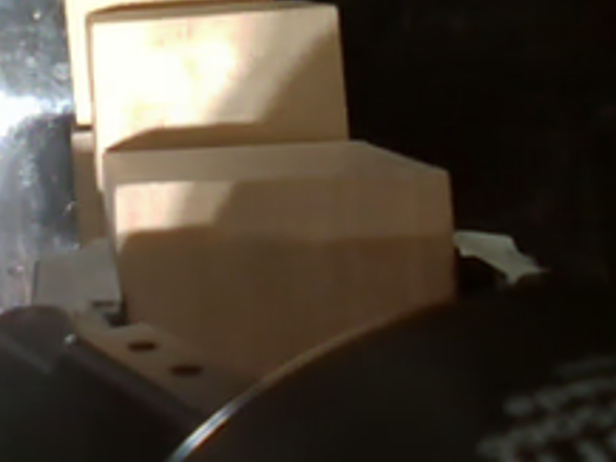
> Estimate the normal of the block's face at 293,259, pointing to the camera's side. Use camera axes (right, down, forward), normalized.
[0.14, 0.06, -0.99]
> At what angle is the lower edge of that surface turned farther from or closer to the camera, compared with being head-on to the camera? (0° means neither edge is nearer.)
farther from the camera by 5°
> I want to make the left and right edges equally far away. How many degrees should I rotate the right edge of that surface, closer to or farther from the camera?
turn it closer to the camera by 7°
